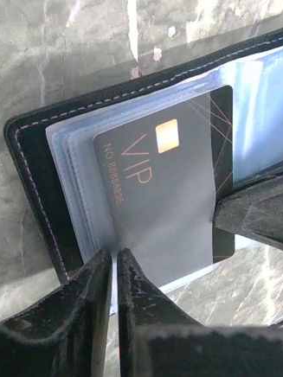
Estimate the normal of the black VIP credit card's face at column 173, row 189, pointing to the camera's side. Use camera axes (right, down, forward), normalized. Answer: x=0.46, y=0.41, z=-0.78
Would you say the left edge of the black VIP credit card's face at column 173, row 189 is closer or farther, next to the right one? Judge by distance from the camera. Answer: Closer
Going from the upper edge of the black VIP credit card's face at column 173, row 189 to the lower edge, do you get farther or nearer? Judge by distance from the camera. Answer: Farther
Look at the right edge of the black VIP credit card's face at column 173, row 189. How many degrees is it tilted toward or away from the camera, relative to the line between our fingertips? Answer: Away by 26°
